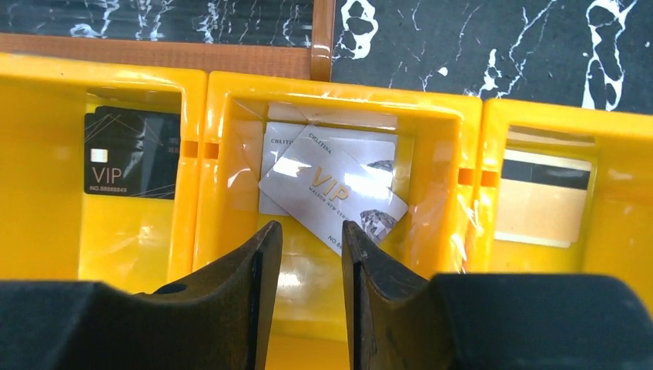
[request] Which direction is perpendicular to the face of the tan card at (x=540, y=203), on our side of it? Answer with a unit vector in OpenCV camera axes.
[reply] (0.00, 0.07, -1.00)
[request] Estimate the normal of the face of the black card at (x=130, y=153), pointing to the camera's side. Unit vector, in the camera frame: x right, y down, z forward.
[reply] (-0.02, 0.10, -1.00)
